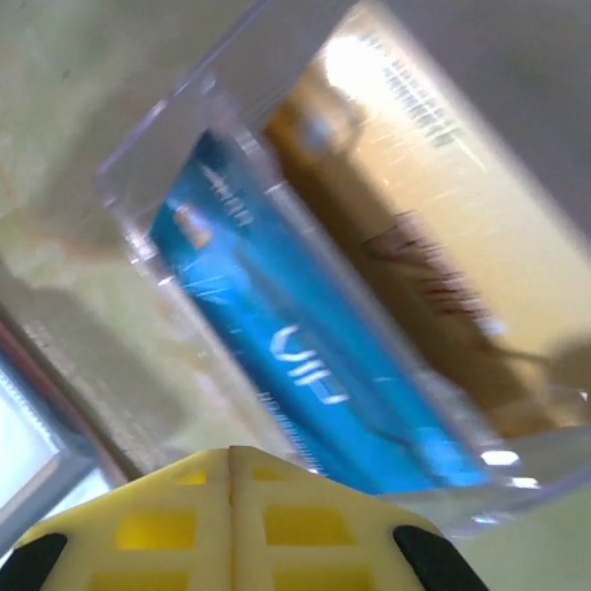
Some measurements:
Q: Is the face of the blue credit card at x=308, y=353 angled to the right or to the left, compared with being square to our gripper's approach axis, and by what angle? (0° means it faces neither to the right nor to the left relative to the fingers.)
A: 39 degrees to the left
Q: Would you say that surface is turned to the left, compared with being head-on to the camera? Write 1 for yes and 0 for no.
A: 1
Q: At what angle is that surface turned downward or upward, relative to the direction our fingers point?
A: 2 degrees downward
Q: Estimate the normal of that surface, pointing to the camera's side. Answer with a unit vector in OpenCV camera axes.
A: x=-0.53, y=0.40, z=-0.75
